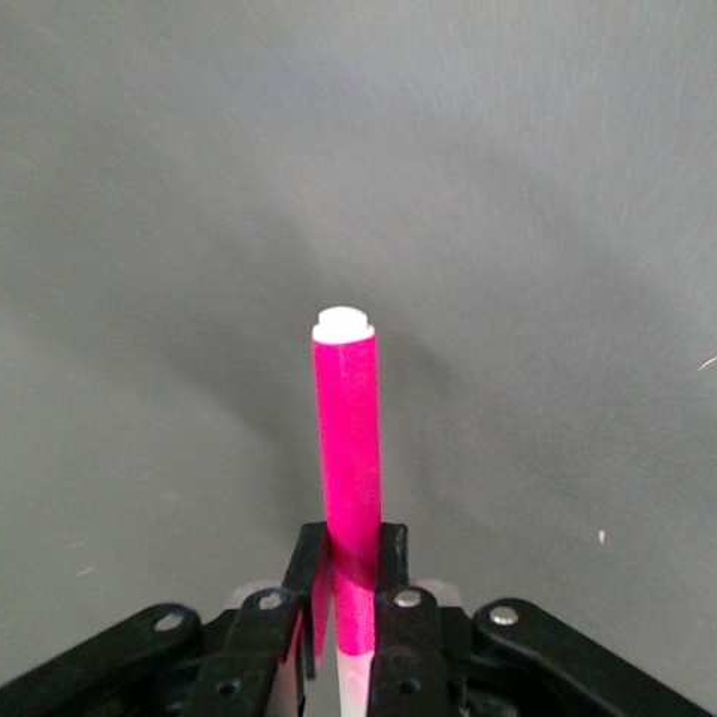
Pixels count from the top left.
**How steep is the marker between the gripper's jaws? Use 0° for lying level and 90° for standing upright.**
2 degrees.

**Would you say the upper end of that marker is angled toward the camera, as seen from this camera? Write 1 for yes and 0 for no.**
1

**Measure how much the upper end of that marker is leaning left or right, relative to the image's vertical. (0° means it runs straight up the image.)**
Left by 2 degrees.

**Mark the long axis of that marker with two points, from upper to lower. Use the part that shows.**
(345,306) and (358,716)

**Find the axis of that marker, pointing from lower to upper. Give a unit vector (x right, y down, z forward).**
x=-0.02, y=-0.95, z=-0.30

